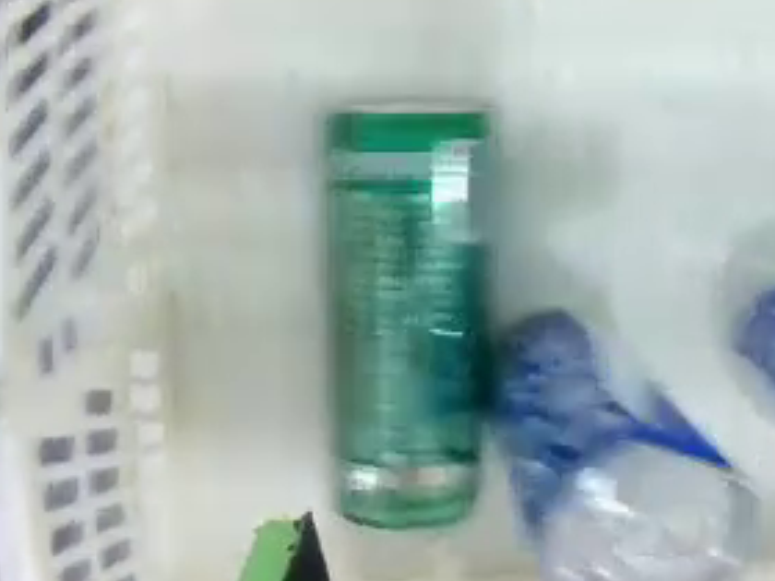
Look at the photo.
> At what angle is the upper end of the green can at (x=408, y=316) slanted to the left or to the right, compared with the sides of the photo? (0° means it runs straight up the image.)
0°
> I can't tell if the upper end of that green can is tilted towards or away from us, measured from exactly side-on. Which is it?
towards
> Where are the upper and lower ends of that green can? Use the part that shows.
(x=411, y=106) and (x=408, y=526)
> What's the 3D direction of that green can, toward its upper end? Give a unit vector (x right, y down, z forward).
x=0.01, y=-0.98, z=-0.19
